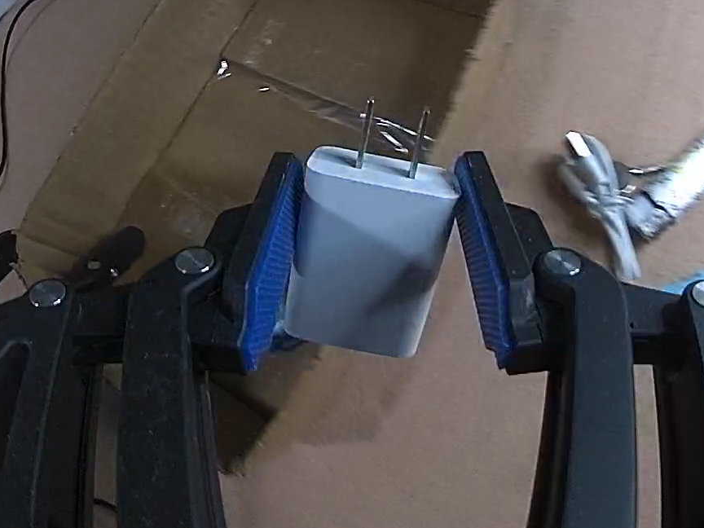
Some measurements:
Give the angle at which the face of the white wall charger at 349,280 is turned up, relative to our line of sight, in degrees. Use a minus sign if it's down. -36
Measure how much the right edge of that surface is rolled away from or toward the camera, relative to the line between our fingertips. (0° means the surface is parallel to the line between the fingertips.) toward by 7 deg
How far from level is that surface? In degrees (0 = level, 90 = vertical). 40 deg
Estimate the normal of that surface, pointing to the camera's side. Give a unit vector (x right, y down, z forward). x=-0.17, y=0.55, z=-0.82
